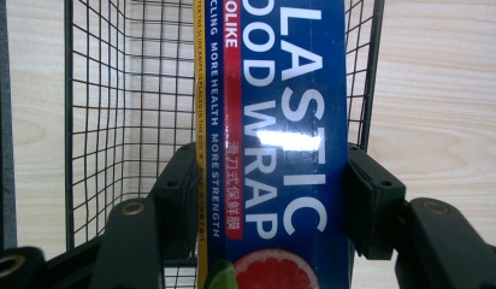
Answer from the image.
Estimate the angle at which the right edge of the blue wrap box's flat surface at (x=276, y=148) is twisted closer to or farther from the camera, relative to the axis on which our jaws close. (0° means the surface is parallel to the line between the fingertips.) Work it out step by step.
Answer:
Normal (right, down, forward): x=0.16, y=-0.05, z=-0.99
Line between the fingertips: x=1.00, y=0.00, z=0.03
Result: farther from the camera by 8°
